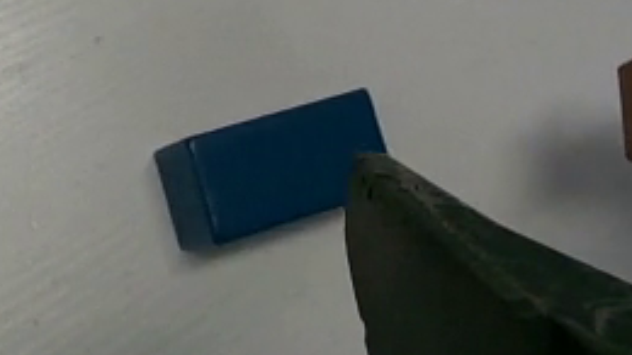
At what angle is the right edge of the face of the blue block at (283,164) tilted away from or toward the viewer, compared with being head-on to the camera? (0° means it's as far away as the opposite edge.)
26 deg away

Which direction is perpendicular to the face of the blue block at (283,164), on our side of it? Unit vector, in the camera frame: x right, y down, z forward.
(0.46, -0.13, -0.88)

